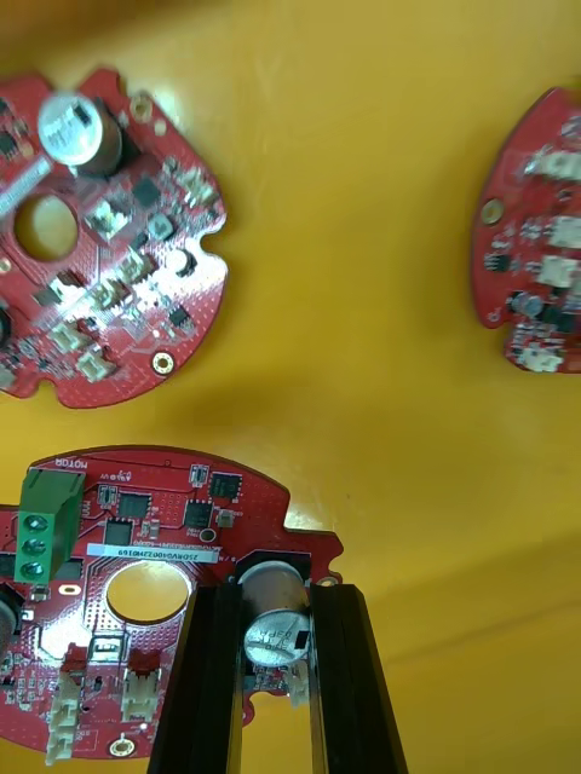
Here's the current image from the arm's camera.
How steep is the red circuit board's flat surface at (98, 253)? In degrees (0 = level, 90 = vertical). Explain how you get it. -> Normal (right, down, forward): [-0.01, 0.25, -0.97]
Up: [0.09, 0.39, -0.92]
Result: 10 degrees
